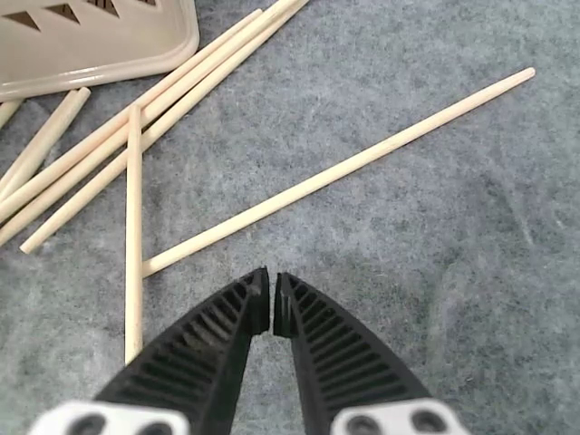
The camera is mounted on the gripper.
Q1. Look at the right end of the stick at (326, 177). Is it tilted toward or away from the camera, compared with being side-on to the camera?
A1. Away.

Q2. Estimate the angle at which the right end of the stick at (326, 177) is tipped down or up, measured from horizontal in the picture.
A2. 27 degrees up.

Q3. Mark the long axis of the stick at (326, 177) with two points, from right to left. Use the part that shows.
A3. (534, 71) and (141, 271)

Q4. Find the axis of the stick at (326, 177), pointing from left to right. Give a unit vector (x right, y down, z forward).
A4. [0.88, -0.46, 0.13]

